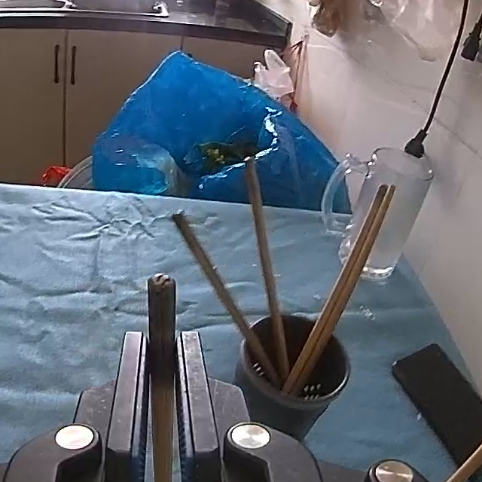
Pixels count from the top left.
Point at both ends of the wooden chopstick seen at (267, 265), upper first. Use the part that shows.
(247, 157) and (283, 372)
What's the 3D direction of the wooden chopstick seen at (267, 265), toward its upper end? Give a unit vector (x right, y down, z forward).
[-0.18, -0.96, -0.20]
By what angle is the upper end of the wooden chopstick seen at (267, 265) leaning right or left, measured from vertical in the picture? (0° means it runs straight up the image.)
left by 10 deg
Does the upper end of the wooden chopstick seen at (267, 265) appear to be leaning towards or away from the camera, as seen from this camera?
towards
